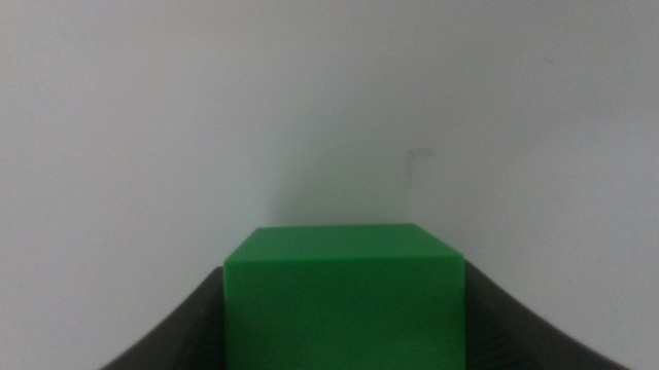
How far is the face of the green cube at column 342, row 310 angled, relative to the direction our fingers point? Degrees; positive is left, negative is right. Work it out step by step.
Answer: Normal (right, down, forward): [0.04, -0.01, -1.00]
Fingers: [0.00, -0.36, 0.93]
Result: -3
